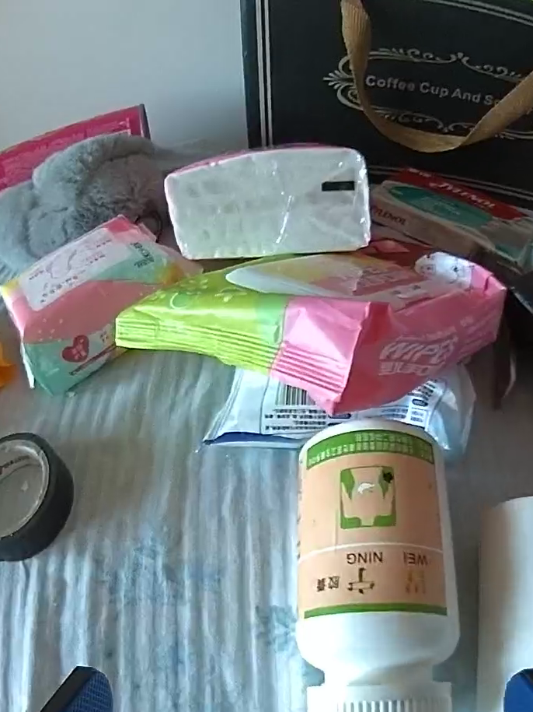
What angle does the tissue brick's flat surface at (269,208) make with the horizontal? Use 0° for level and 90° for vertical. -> 68 degrees
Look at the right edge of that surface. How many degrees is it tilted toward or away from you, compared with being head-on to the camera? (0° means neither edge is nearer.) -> 1 degree toward
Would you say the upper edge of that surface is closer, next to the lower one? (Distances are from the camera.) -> yes
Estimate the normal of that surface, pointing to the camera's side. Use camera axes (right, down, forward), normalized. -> [-0.02, 0.45, -0.89]
